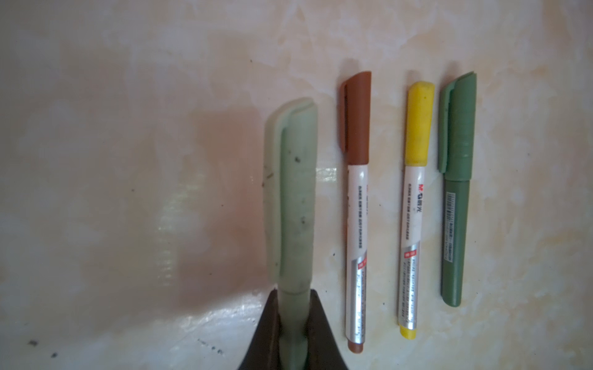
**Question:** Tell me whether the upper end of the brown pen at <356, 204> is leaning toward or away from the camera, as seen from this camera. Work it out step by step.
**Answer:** Ends: upper <355, 72>; lower <357, 353>
Axis, lower to upper (right, down, forward): [-0.04, -0.99, -0.14]
Result: Toward.

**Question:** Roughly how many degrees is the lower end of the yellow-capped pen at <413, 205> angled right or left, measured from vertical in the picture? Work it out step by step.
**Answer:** Ends: lower <404, 337>; upper <421, 81>
Result: Left by 4 degrees.

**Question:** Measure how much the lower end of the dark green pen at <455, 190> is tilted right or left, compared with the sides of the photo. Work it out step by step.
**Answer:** Ends: lower <451, 306>; upper <459, 74>
Result: Left by 2 degrees.

